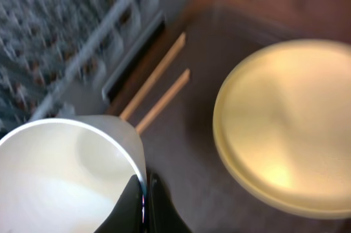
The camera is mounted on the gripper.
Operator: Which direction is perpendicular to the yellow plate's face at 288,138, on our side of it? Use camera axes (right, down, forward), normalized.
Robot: x=-0.17, y=-0.24, z=-0.96
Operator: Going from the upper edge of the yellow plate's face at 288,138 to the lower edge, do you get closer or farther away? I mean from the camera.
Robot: Closer
